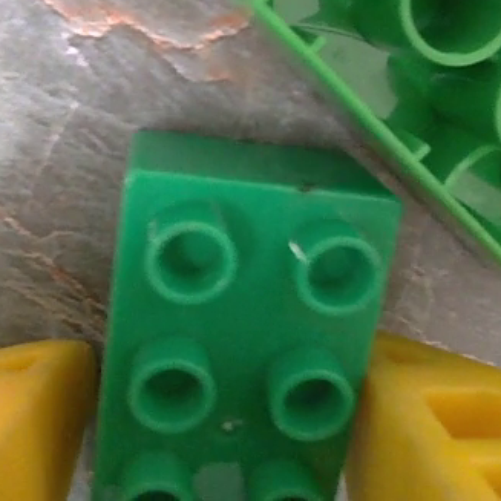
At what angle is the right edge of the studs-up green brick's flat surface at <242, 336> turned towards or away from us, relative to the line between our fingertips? away from us by 4 deg
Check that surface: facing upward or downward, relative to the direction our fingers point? upward
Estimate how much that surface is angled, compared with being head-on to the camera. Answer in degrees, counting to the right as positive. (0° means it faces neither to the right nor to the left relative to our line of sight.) 8
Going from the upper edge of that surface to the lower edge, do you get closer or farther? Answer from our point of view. farther
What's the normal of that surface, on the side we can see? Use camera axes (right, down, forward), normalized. (0.14, 0.43, -0.89)
